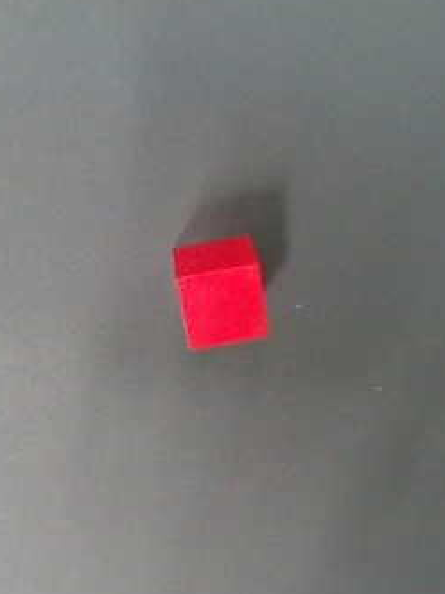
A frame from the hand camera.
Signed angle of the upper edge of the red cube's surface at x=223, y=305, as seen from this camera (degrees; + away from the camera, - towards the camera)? -24
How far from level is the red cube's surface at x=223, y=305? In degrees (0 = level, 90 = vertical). 5°
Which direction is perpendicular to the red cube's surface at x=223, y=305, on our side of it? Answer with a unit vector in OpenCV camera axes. [0.01, 0.40, -0.92]
